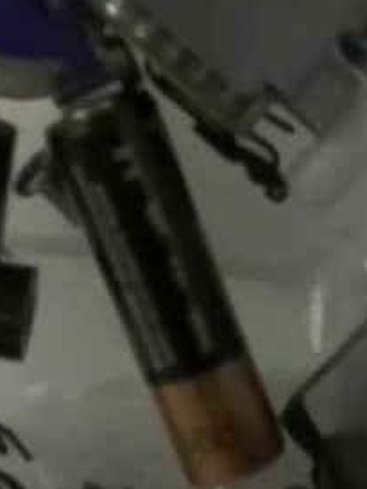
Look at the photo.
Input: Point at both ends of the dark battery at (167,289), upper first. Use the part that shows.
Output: (84,90) and (245,477)
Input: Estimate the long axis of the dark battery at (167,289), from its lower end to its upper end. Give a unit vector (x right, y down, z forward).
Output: x=-0.37, y=-0.92, z=-0.13
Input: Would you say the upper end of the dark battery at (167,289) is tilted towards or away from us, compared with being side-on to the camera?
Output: towards
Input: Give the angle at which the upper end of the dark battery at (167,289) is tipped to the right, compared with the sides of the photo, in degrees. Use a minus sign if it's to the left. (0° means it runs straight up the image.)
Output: -23
